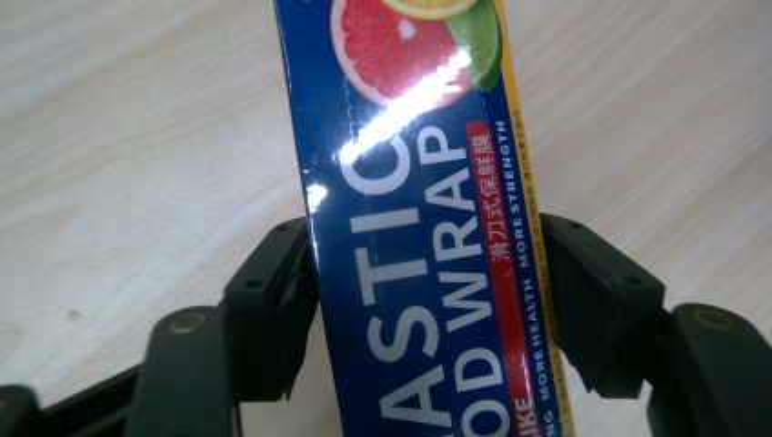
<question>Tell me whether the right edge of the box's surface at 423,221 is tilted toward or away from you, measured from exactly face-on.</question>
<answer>away</answer>
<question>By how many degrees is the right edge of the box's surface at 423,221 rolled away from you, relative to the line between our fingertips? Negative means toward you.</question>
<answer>8</answer>
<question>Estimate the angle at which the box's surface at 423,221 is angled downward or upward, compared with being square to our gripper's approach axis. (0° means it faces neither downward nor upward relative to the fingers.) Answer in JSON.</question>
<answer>{"direction": "up", "degrees": 20}</answer>
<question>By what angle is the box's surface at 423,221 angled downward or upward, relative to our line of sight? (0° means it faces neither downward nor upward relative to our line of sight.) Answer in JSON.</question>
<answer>{"direction": "up", "degrees": 2}</answer>
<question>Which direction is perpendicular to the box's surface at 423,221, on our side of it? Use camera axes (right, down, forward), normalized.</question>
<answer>x=0.14, y=-0.04, z=-0.99</answer>
